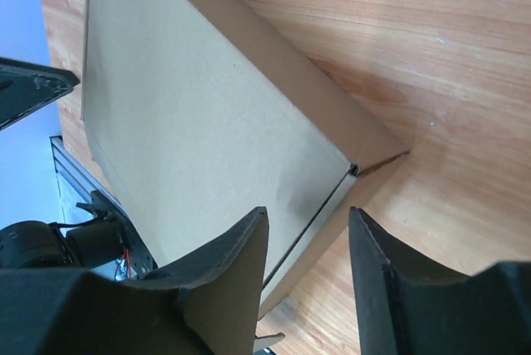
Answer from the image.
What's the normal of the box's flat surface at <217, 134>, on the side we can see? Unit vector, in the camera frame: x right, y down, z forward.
[-0.71, 0.21, -0.68]
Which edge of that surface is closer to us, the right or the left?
Right
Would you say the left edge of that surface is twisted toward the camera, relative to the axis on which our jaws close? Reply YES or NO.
NO
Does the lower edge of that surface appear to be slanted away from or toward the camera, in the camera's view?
Away
